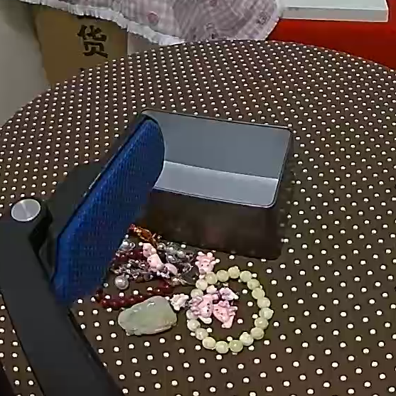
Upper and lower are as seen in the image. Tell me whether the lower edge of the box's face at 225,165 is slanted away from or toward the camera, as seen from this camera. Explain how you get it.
Normal (right, down, forward): (-0.13, -0.68, -0.72)
Result: toward the camera

